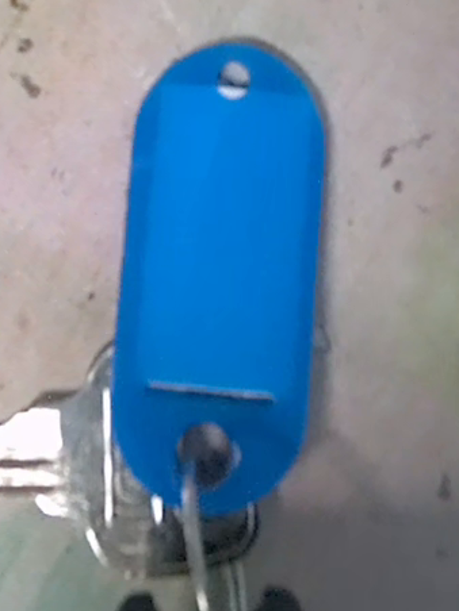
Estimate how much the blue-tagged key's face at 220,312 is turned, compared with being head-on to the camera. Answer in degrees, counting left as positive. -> -3
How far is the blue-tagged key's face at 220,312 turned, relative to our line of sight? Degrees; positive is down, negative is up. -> 7
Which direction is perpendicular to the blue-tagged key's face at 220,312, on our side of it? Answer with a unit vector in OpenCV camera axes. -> [0.07, 0.12, -0.99]
